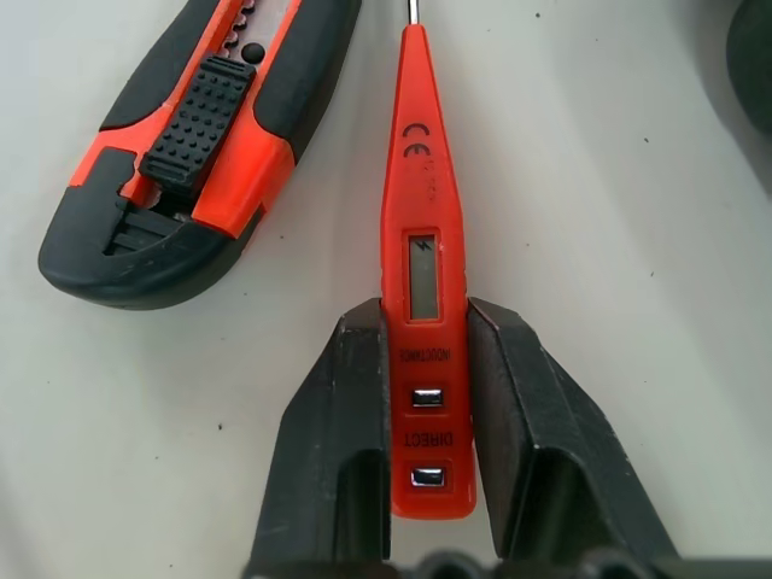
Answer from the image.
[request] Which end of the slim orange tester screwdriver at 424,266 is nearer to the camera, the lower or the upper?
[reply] The lower end
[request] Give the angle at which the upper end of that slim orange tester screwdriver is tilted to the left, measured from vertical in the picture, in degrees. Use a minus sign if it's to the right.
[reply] 2
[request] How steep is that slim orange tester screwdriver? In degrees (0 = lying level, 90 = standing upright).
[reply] 4 degrees
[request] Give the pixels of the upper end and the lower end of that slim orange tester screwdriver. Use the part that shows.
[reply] 413,0 and 433,519
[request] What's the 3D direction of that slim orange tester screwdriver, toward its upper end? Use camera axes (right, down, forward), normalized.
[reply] [-0.02, -0.97, 0.24]
